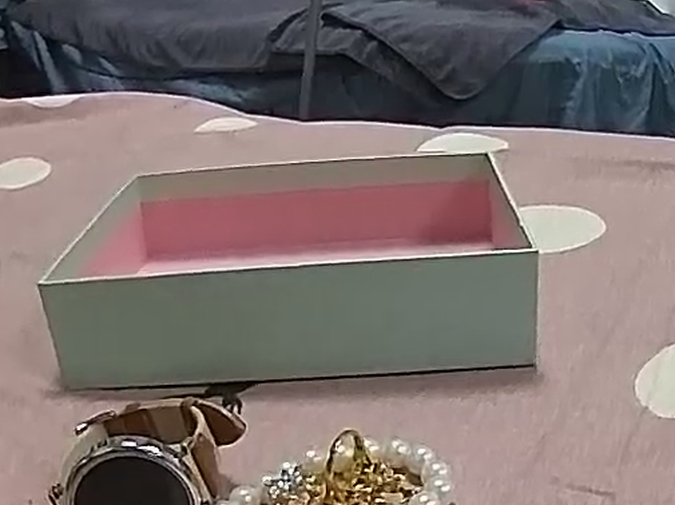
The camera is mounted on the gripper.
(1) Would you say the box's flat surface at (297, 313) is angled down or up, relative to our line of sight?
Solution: down
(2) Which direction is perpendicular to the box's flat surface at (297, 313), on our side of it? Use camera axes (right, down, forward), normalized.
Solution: (-0.04, 0.35, -0.93)
